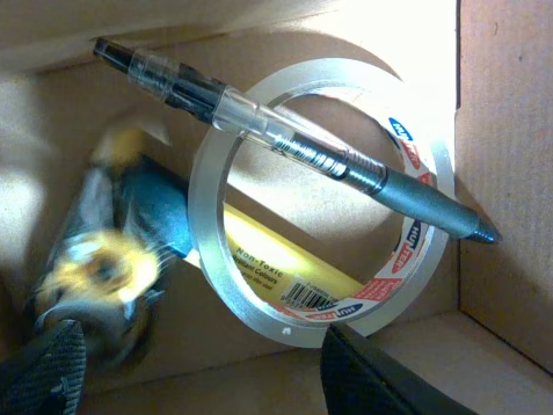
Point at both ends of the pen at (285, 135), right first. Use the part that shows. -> (500, 239) and (95, 46)
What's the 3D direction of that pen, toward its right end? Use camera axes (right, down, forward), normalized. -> x=0.82, y=0.34, z=0.46
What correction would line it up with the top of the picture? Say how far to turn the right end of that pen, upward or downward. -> turn it 25 degrees upward
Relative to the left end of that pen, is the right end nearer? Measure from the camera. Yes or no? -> no
